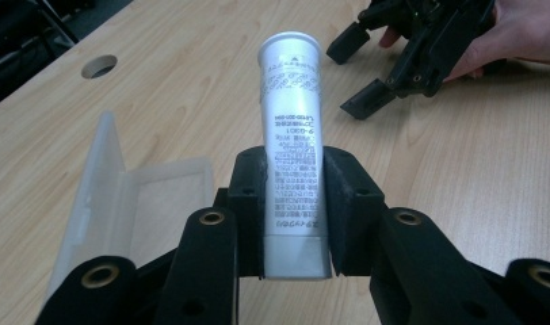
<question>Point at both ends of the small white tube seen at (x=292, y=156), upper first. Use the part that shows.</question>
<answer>(x=288, y=32) and (x=296, y=278)</answer>
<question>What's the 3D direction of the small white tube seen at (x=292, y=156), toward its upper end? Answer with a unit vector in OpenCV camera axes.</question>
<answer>x=0.00, y=-0.92, z=0.40</answer>
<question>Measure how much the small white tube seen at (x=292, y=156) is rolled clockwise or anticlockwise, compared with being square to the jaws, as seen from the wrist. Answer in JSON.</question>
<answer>{"direction": "none", "degrees": 0}</answer>
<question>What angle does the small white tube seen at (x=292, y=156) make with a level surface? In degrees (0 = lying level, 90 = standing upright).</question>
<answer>11°</answer>
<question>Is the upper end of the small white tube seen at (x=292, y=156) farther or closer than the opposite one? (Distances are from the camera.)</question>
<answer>farther</answer>
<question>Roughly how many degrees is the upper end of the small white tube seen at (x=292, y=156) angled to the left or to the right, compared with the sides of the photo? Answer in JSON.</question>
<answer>{"direction": "left", "degrees": 2}</answer>
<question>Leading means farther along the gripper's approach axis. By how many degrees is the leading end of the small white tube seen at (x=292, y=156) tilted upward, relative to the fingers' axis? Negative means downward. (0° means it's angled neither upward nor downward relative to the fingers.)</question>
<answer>48</answer>
